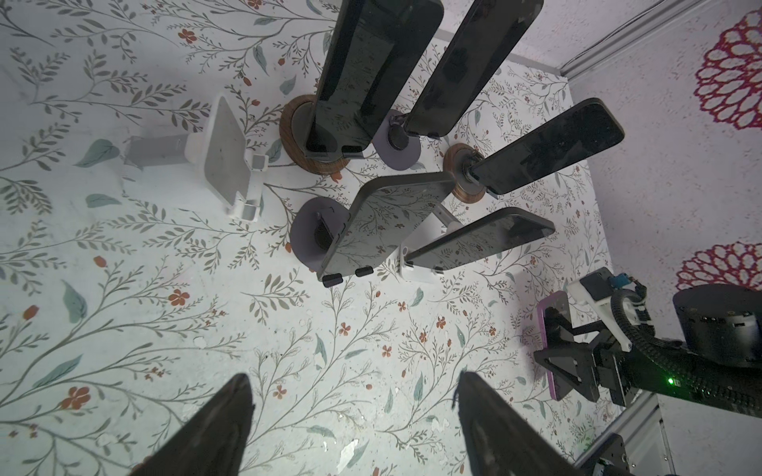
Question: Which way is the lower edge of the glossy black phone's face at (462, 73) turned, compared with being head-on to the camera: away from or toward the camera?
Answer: Away

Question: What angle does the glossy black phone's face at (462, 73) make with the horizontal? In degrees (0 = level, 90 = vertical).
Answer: 69°

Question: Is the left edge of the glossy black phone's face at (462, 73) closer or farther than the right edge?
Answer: Closer

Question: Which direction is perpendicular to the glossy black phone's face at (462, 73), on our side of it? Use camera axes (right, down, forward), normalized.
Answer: (0.31, 0.87, -0.40)

